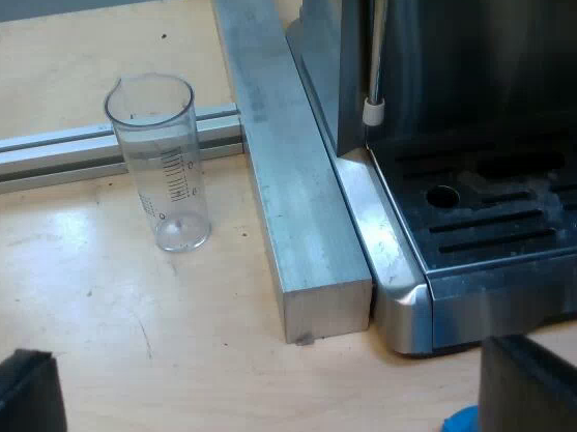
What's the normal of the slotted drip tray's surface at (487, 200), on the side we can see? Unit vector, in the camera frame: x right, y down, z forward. [-0.02, -0.71, -0.71]
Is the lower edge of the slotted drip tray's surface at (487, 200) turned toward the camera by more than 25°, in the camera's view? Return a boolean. true
